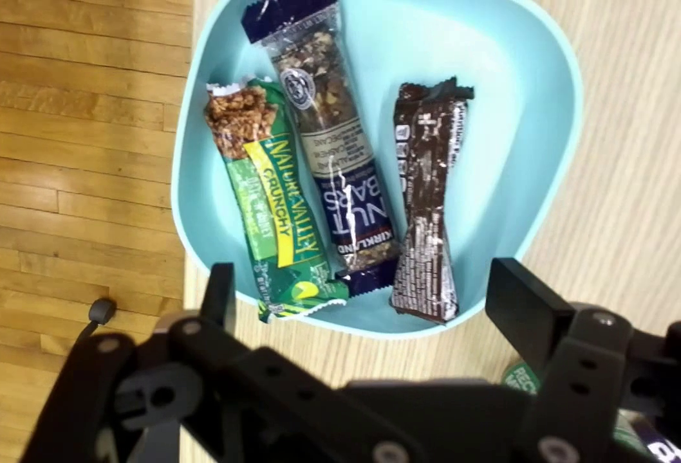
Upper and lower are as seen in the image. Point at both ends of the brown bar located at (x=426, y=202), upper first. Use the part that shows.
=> (x=431, y=78) and (x=421, y=322)
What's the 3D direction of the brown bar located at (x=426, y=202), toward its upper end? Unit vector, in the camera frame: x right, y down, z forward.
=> x=0.02, y=-0.99, z=-0.13
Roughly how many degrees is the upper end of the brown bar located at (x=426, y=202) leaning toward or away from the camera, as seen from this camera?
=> 4 degrees toward
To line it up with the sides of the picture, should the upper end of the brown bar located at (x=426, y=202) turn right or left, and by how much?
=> turn it 2 degrees left
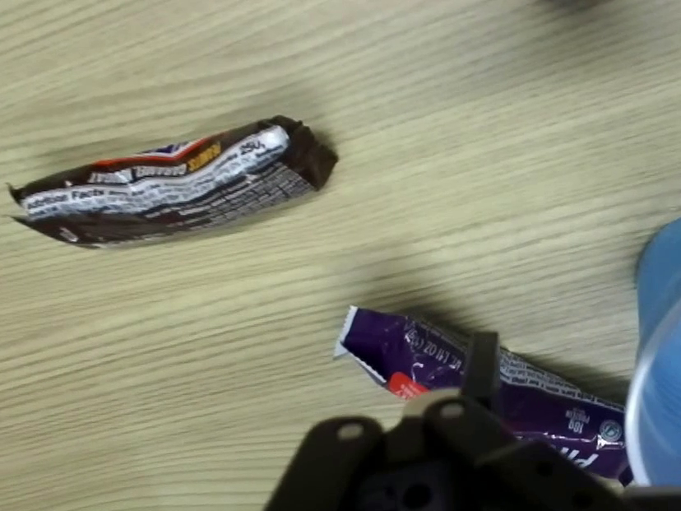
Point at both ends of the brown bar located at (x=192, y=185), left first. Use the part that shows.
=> (x=20, y=231) and (x=334, y=147)
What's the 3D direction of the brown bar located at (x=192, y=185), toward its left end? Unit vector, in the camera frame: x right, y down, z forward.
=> x=-0.89, y=0.24, z=0.39
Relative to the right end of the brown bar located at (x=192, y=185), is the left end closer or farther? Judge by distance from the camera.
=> farther
